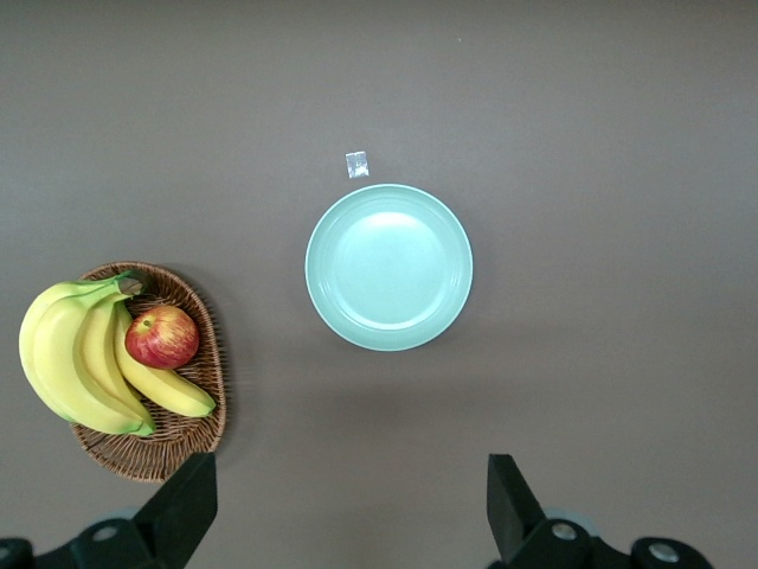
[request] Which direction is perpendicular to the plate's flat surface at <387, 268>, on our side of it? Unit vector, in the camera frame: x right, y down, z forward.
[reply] x=-0.05, y=0.08, z=-1.00
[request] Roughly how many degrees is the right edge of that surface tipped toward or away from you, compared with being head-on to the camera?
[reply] Toward by 2°.
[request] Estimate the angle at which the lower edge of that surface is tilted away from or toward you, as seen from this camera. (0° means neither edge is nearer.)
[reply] Away by 2°.
